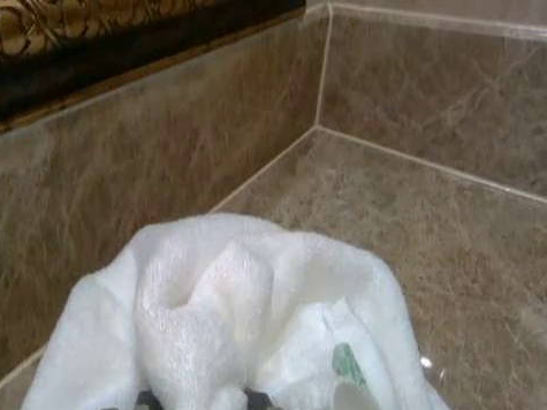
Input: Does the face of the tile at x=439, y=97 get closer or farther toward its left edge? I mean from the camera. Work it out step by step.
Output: Normal (right, down, forward): [-0.47, 0.31, -0.83]
Result: farther
